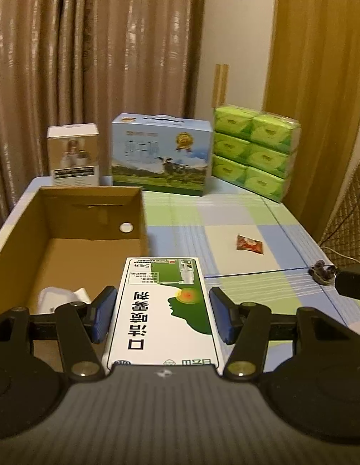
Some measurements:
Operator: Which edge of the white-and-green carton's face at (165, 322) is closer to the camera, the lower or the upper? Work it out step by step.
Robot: Normal (right, down, forward): [0.03, -0.94, -0.34]
Result: Lower
